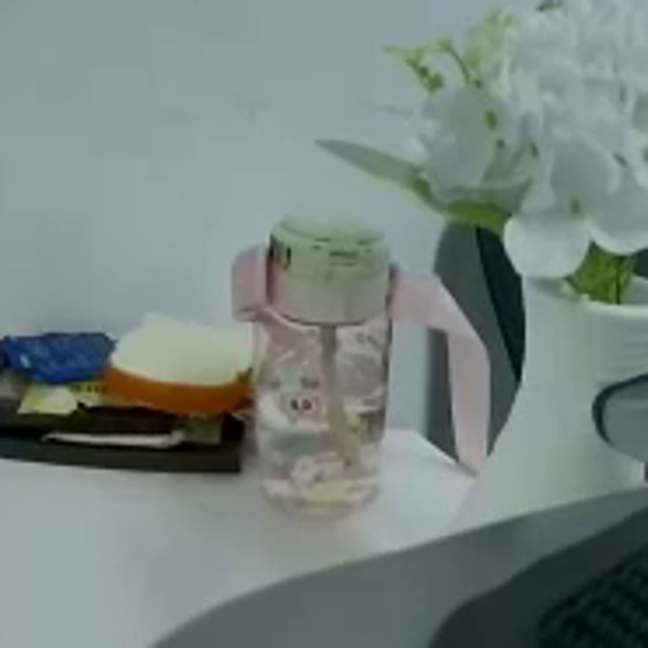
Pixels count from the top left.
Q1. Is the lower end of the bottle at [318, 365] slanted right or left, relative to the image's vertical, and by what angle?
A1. 4 deg left

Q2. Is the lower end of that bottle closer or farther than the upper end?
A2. farther

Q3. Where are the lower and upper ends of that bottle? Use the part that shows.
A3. [316, 513] and [334, 224]

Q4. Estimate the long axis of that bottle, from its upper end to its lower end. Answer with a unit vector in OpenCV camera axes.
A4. (-0.08, 0.91, 0.41)

